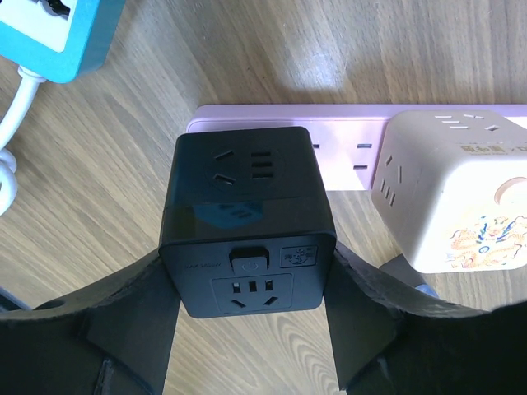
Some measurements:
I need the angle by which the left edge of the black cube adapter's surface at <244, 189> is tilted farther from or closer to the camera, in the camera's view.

6° farther

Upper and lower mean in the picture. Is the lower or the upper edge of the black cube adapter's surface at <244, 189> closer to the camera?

Lower

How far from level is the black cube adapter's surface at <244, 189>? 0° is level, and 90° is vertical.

75°

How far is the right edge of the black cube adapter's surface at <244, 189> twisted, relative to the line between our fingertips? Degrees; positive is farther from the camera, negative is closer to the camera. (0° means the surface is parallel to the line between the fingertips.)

-1

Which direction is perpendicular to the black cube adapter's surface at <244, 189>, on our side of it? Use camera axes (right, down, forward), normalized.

x=-0.03, y=-0.65, z=-0.75

